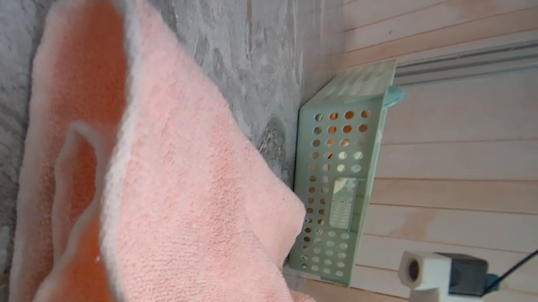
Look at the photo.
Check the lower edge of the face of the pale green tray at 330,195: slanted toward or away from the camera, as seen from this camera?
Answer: Away from the camera.
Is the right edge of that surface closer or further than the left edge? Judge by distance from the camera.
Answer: Closer.
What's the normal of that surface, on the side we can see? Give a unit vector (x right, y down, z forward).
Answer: (-0.40, 0.25, -0.88)
